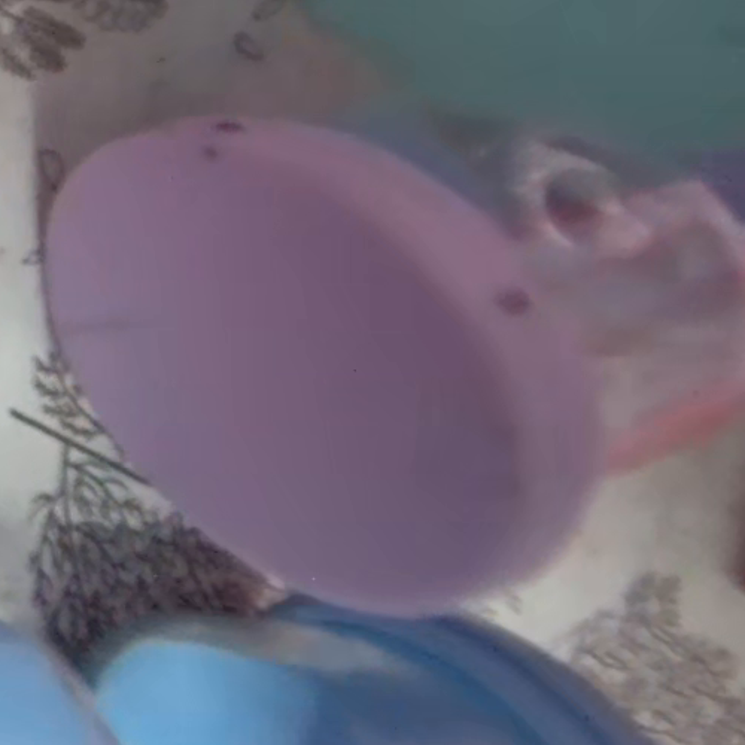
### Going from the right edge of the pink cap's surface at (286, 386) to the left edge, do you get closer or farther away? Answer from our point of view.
farther away

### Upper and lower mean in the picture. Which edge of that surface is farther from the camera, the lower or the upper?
lower

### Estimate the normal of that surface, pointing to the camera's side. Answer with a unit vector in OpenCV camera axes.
x=-0.51, y=0.36, z=-0.78

